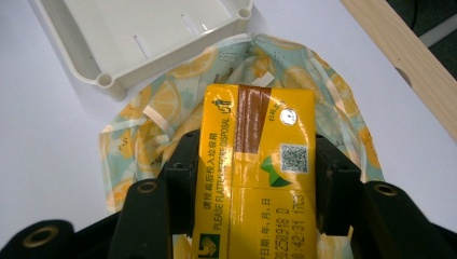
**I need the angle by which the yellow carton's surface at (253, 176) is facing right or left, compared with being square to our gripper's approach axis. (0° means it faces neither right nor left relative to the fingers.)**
Right by 1°

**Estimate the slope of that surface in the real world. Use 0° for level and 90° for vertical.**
5°

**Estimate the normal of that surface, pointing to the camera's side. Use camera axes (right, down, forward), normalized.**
(0.02, -0.25, -0.97)

